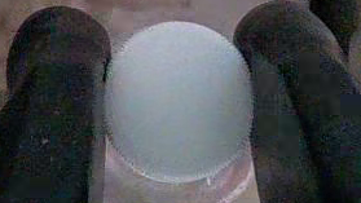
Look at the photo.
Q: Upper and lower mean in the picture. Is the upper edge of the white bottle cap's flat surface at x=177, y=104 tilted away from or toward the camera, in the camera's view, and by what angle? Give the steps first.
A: Normal (right, down, forward): (0.08, -0.09, -0.99)
Result: 5 degrees away
